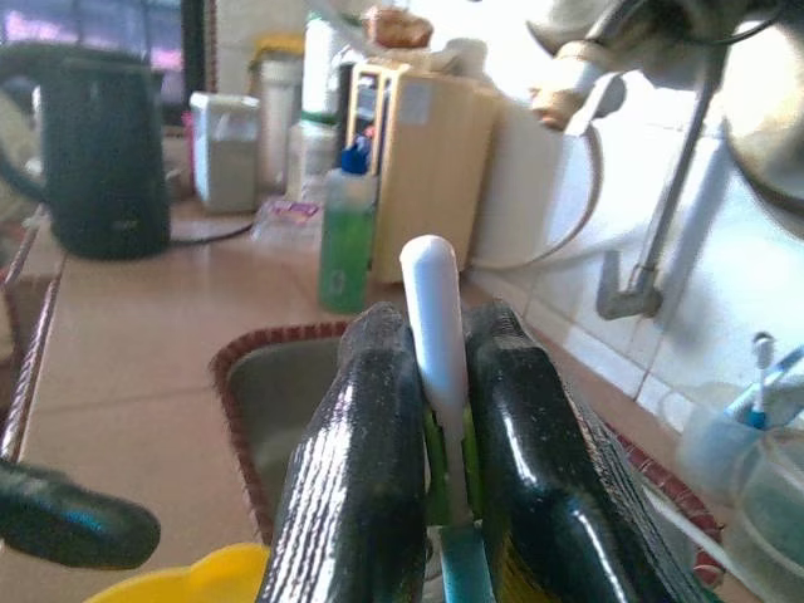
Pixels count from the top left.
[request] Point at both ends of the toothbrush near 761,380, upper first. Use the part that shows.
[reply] 765,332 and 757,428
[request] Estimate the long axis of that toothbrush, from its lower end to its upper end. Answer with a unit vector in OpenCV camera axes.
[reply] (-0.29, -0.81, -0.51)
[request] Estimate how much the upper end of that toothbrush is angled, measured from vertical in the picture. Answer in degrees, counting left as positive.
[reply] -5
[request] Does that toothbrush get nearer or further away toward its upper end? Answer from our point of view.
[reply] Nearer.
